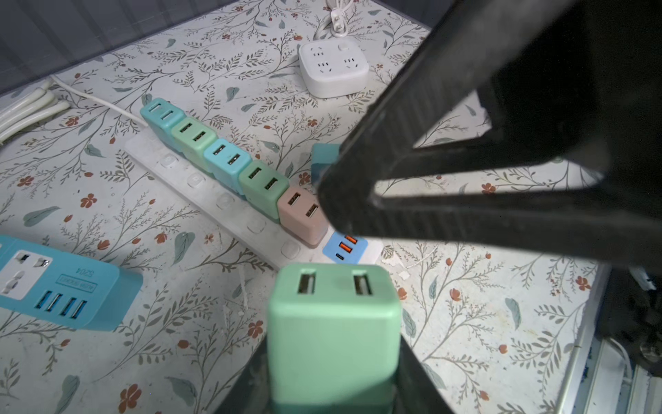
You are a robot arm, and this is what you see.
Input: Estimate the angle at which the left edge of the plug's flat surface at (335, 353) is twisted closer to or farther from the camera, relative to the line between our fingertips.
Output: closer by 1°
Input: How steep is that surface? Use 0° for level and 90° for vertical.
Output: 37°
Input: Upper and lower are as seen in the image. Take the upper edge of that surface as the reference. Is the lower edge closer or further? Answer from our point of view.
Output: further
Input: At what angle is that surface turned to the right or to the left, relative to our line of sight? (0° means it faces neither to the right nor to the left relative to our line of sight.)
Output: right by 4°
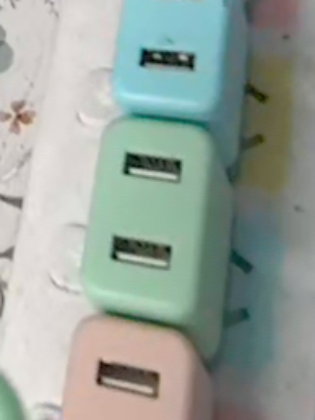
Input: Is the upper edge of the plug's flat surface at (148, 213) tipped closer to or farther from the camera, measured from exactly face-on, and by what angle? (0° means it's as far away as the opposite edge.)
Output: farther by 18°
